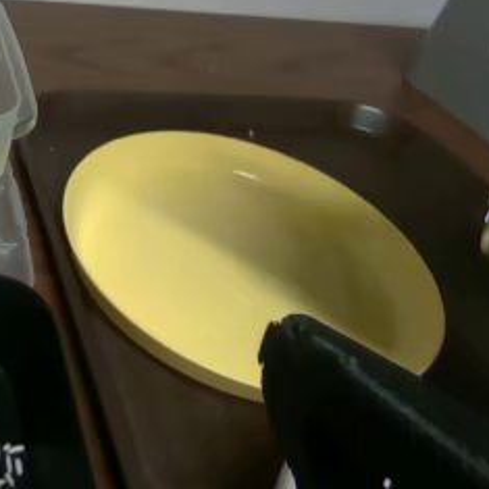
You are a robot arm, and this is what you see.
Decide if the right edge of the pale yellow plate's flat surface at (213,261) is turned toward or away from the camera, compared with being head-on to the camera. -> away from the camera
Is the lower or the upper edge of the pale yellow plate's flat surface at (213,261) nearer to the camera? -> the lower edge
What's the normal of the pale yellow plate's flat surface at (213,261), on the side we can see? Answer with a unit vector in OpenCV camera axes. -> [0.35, -0.72, -0.60]
